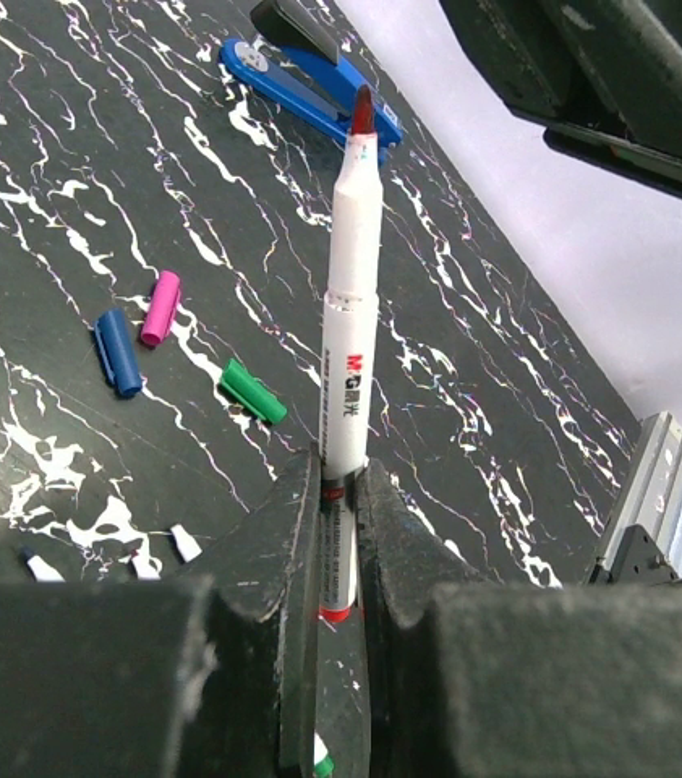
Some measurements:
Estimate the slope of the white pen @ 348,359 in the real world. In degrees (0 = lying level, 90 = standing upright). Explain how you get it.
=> Ends: lower 331,621; upper 366,86
Axis, upper to lower (right, down, forward): (-0.05, 0.84, 0.54)
Up: (0.60, -0.42, -0.69)
Result: 49 degrees.
